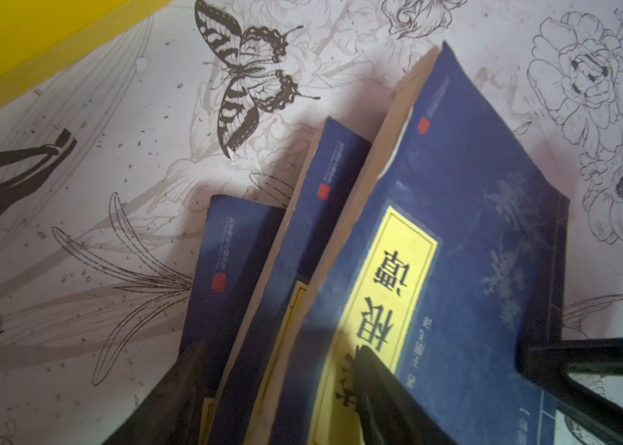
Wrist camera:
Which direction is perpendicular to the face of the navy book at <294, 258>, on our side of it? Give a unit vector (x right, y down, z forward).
(0.43, -0.20, -0.88)
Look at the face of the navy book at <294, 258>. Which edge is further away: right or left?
the right edge
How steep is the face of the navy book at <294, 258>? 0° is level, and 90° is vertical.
11 degrees
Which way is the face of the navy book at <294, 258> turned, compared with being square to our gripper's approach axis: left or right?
right
